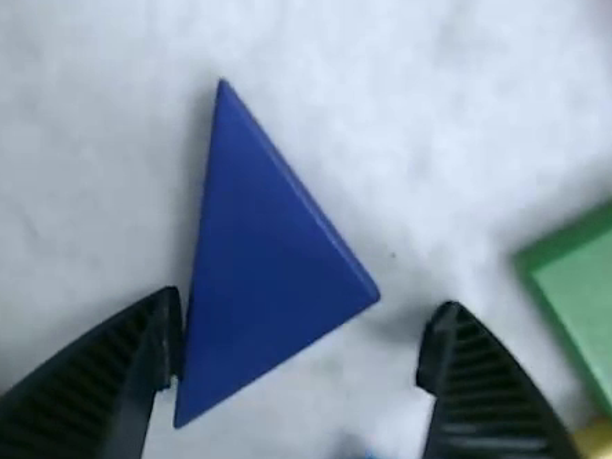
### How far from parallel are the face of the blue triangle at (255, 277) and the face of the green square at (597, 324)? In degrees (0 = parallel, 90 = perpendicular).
7°.

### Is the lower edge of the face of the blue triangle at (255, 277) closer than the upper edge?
No.

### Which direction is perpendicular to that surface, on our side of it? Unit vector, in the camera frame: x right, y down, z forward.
x=-0.05, y=0.24, z=-0.97

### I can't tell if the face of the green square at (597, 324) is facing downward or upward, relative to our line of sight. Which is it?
Down.

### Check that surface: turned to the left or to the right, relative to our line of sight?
Right.

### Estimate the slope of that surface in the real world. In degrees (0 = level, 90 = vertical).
5°.

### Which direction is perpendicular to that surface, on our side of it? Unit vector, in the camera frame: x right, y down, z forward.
x=0.07, y=0.22, z=-0.97

